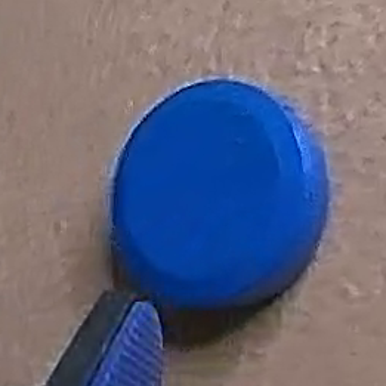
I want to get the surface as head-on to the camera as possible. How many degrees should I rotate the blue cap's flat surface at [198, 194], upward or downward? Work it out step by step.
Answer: Normal (right, down, forward): [-0.53, -0.19, -0.83]
Result: turn it 13° down
